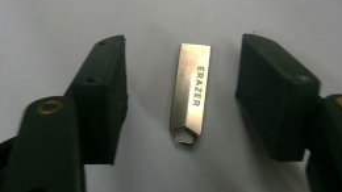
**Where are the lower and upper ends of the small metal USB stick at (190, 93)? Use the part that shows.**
(184, 143) and (196, 43)

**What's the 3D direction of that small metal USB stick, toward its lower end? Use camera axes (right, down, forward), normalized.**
x=-0.14, y=0.98, z=-0.16

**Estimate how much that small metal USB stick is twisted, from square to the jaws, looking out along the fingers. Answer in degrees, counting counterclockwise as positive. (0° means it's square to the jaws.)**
-9

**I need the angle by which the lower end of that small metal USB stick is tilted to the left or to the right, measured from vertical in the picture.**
left by 7°

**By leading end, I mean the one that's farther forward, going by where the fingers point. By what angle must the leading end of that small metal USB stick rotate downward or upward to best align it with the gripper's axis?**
turn it down by 57°

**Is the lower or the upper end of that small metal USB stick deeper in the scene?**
upper

